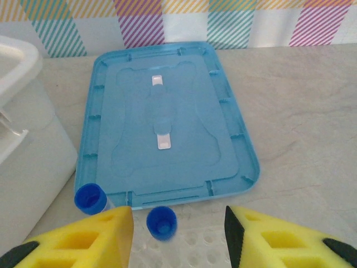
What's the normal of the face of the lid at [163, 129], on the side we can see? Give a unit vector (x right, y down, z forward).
x=-0.04, y=-0.59, z=-0.81
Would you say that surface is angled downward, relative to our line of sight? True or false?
False.
